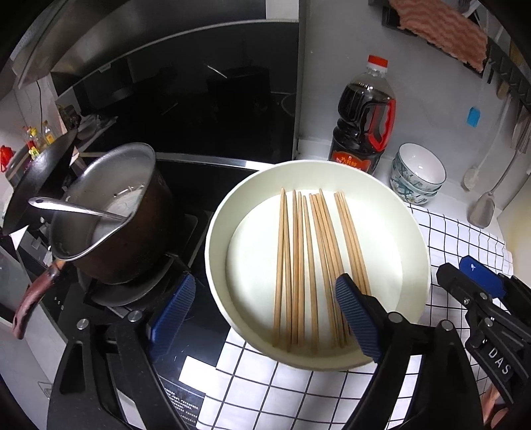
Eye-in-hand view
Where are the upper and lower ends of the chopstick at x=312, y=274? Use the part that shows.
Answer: x=304, y=195 and x=315, y=353
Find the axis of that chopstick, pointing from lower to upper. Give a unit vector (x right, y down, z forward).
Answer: (0.02, -0.81, 0.58)
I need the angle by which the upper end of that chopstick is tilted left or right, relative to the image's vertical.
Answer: 4 degrees left.
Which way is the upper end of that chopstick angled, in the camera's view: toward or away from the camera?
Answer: Away from the camera.
